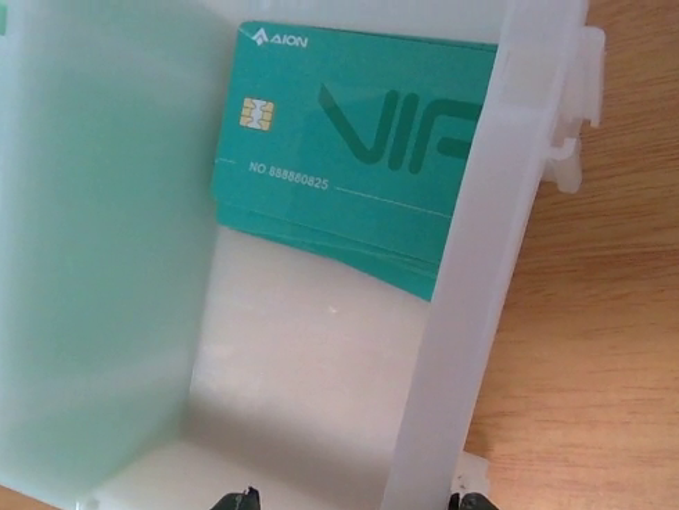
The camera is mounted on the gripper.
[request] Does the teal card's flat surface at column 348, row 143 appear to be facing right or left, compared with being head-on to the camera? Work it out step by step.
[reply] Normal (right, down, forward): [-0.42, 0.02, -0.91]
Result: Left.
